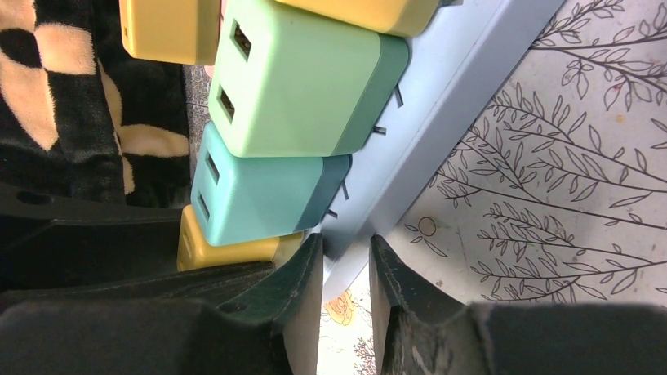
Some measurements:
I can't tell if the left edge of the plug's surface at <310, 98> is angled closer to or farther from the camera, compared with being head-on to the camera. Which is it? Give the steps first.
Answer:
Normal (right, down, forward): [0.47, 0.69, -0.55]
Result: Closer.
